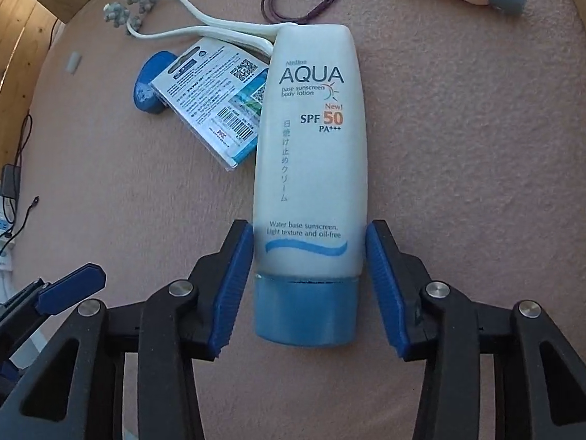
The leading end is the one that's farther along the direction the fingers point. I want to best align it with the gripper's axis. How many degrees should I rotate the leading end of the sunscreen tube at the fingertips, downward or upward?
Turn it 58° down
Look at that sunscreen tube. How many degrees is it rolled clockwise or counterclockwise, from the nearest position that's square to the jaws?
2° CW
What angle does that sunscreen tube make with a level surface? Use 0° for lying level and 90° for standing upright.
1°
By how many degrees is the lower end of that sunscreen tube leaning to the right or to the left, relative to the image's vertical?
2° left
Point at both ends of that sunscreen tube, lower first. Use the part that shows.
(305, 346) and (314, 24)
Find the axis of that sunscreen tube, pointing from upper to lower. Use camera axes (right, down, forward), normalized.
(-0.04, 1.00, -0.06)
